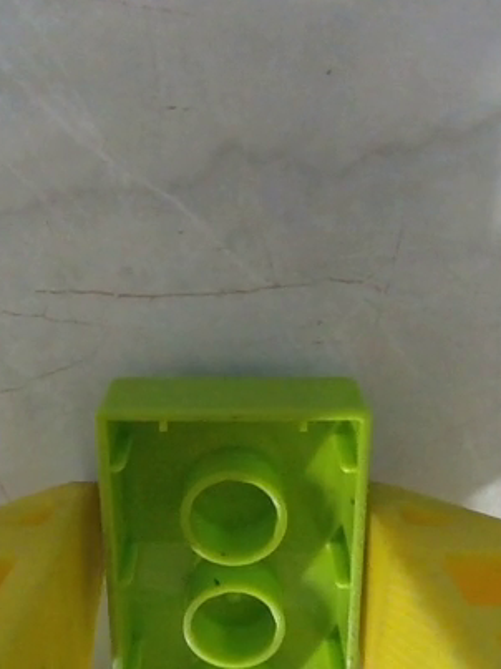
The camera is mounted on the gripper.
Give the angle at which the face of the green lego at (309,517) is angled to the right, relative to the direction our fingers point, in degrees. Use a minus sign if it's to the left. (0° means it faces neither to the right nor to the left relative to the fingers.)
-1
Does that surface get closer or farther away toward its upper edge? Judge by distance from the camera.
Closer
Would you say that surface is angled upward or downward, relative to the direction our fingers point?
Up
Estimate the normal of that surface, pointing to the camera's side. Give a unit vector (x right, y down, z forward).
x=0.03, y=0.31, z=-0.95
